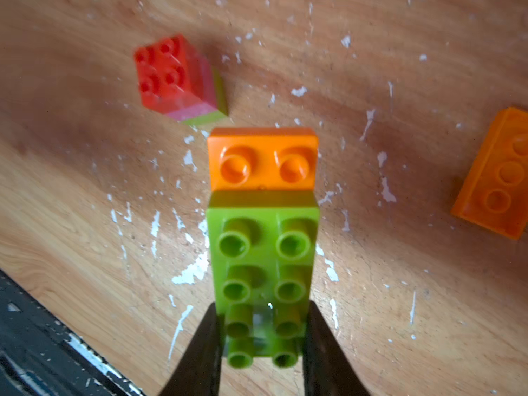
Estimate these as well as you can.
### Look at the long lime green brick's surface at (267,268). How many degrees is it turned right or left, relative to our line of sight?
1 degree right

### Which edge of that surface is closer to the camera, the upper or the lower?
the upper edge

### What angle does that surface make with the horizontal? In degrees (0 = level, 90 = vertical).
25 degrees

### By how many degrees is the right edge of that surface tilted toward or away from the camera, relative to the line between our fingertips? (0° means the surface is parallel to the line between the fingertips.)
1 degree away from the camera

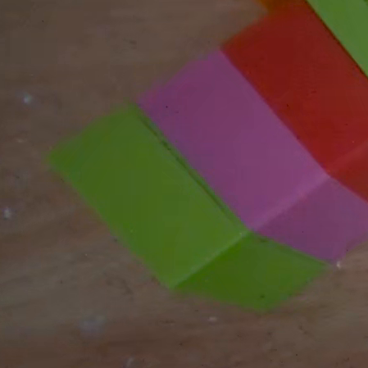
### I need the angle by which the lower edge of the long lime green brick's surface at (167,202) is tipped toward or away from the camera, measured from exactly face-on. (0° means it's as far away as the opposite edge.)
16 degrees toward the camera

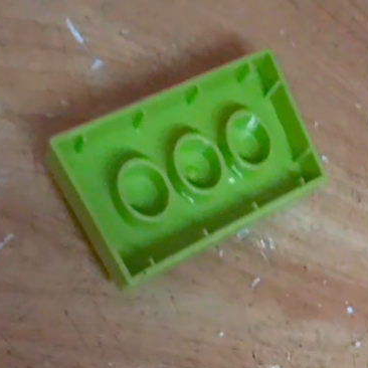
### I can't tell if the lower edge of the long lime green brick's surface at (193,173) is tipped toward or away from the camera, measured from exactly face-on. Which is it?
toward the camera

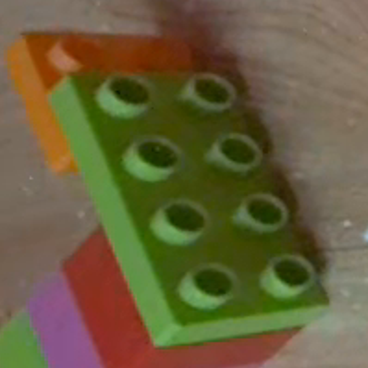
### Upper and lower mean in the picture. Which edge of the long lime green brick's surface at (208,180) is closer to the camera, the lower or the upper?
the lower edge

